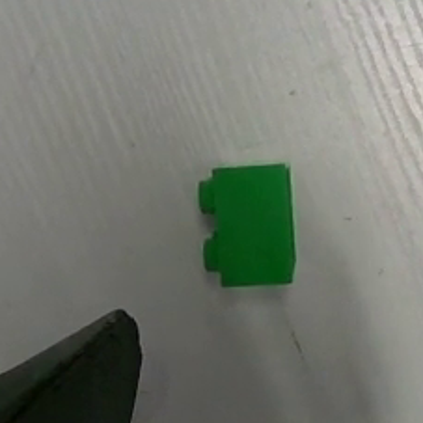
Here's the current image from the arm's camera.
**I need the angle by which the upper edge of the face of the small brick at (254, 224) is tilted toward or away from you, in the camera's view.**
toward me by 7°

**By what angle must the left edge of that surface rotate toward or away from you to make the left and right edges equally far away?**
turn it toward me by 4°

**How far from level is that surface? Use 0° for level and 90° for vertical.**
1°

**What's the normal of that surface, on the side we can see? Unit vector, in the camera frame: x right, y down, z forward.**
[-0.12, 0.10, -0.99]

